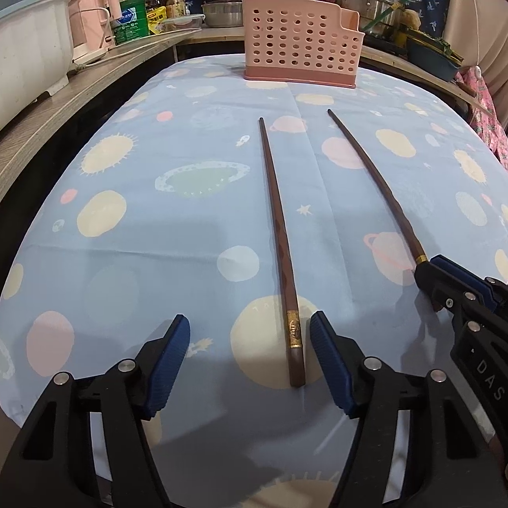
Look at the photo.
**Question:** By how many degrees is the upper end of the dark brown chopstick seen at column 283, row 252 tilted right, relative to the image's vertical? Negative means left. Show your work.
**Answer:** Ends: upper column 260, row 117; lower column 298, row 387
Result: -8

